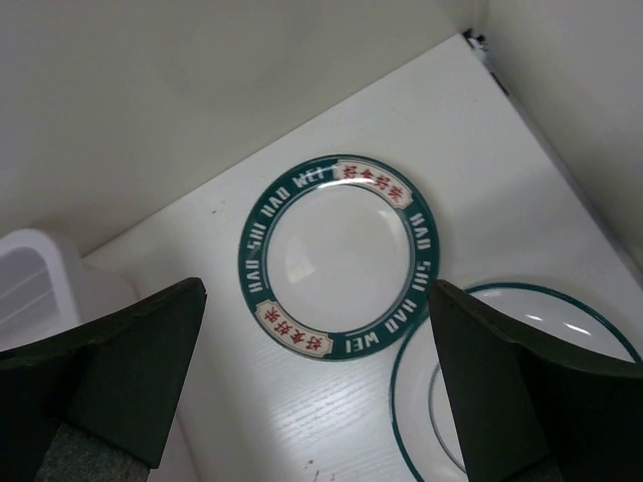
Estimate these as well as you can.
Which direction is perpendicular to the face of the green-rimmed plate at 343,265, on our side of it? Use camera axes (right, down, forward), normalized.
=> [-0.29, -0.18, -0.94]
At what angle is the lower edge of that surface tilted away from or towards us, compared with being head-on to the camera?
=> 7 degrees towards
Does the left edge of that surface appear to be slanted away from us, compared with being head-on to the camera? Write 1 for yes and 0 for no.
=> 1
